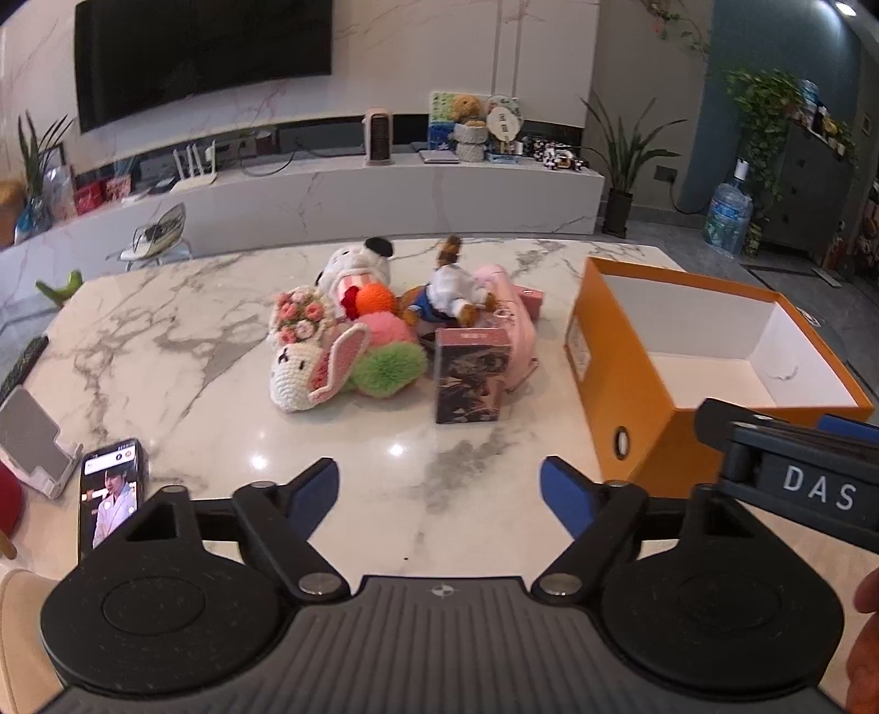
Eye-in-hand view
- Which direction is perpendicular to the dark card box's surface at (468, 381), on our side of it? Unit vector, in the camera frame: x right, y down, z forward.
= (0.08, 0.62, -0.78)
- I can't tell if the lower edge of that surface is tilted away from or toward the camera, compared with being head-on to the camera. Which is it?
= Away.
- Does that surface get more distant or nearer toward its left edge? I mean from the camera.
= Nearer.
